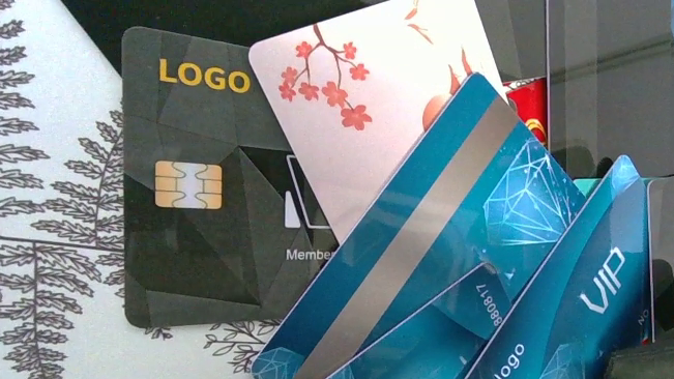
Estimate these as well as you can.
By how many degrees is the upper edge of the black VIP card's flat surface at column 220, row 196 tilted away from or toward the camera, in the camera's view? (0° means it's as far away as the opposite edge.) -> 2° away
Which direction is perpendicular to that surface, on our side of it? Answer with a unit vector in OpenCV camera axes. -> (0.26, -0.04, -0.96)
